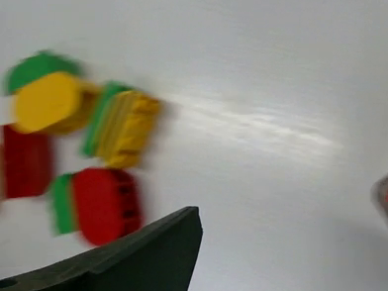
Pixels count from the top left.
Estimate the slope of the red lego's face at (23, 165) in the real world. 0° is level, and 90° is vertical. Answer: 10°
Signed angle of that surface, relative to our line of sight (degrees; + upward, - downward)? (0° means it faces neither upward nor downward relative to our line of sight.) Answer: 4
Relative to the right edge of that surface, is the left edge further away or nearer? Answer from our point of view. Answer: further away
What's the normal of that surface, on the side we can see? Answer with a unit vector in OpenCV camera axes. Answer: (-0.30, -0.10, -0.95)
